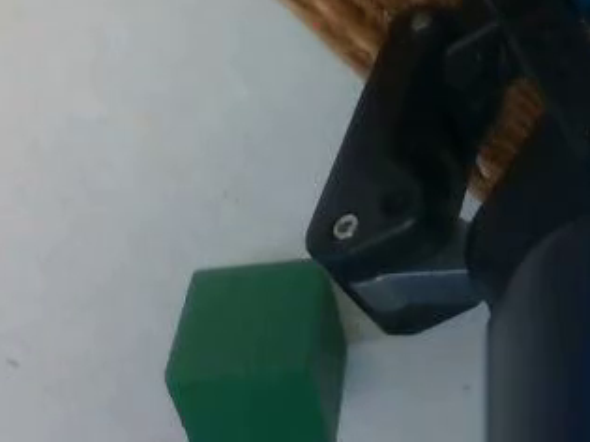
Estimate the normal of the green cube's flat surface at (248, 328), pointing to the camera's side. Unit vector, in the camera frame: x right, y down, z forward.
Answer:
x=-0.18, y=-0.71, z=-0.68
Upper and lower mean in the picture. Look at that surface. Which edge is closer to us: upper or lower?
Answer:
Lower.
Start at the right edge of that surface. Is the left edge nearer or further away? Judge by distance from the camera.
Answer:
Further away.
